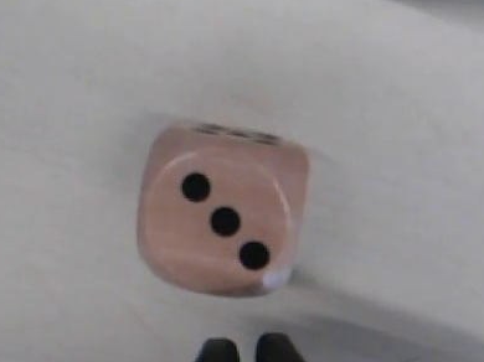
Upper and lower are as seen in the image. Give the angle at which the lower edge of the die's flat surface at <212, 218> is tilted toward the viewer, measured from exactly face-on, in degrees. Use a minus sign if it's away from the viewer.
-13

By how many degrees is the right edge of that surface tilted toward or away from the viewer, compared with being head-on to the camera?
Toward by 6°

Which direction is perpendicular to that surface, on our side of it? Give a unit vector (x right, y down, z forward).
(-0.05, 0.16, -0.99)

